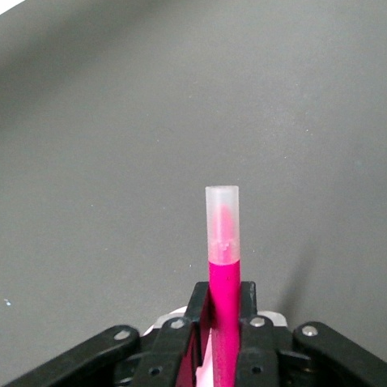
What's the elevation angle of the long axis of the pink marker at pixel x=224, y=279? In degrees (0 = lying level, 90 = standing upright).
33°
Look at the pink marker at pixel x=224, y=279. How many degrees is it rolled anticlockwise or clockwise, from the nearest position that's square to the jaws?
0°
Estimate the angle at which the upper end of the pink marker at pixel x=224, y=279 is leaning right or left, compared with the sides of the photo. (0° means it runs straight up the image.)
1° left
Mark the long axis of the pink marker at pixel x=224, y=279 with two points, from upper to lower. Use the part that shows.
x=222, y=186 and x=226, y=386
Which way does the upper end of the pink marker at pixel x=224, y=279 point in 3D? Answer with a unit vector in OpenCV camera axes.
x=-0.02, y=-1.00, z=-0.03
